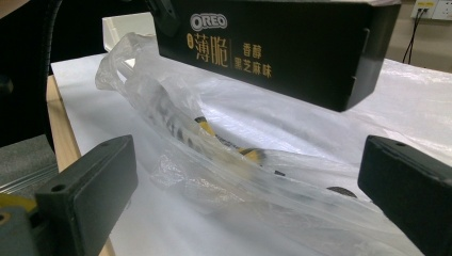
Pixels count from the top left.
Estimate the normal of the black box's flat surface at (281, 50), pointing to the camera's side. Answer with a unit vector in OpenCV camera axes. (-0.64, 0.38, -0.66)
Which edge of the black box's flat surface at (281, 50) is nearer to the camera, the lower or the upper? the upper edge
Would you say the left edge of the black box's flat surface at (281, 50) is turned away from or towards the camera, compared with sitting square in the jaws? away from the camera
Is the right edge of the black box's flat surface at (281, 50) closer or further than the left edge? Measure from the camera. closer
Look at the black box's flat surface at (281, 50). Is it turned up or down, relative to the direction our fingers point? down
